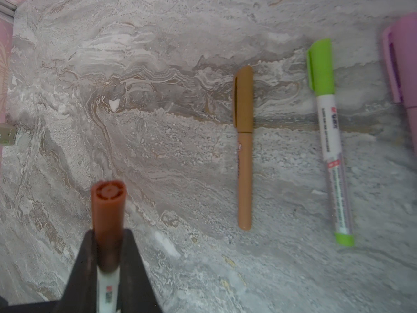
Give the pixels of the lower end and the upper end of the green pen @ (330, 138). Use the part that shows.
(345, 245) and (317, 40)
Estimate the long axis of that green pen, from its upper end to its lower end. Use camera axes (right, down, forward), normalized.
(0.01, 1.00, -0.02)
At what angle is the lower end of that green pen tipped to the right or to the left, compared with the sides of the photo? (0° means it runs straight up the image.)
8° right
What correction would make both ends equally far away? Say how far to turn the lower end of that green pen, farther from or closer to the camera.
turn it 5° farther from the camera
